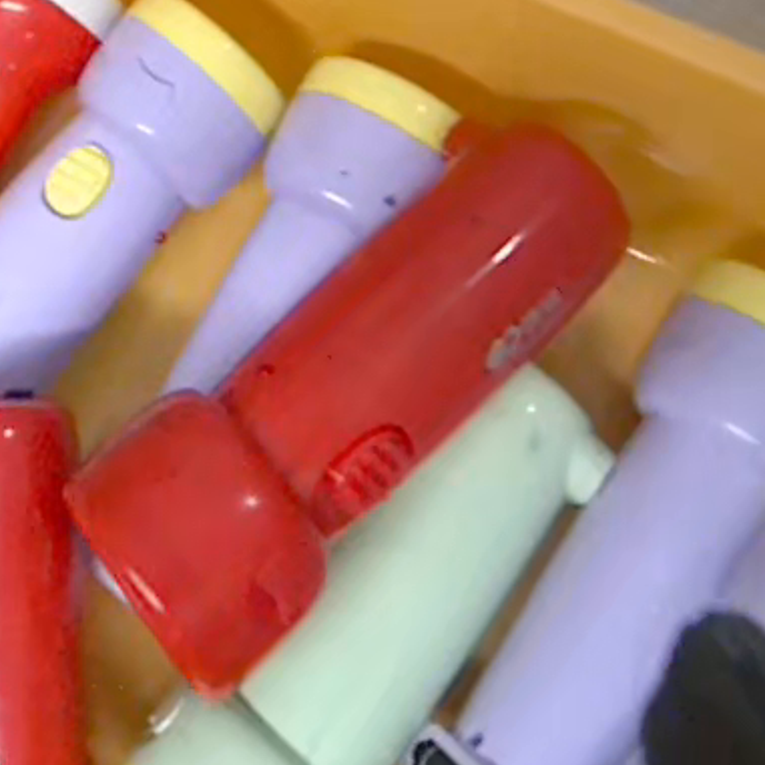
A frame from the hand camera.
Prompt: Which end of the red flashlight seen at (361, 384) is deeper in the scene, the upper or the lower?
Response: The upper end

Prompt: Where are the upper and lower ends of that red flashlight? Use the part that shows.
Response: (578, 149) and (142, 621)

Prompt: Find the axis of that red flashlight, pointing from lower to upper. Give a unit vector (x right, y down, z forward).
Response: (0.68, -0.68, 0.28)

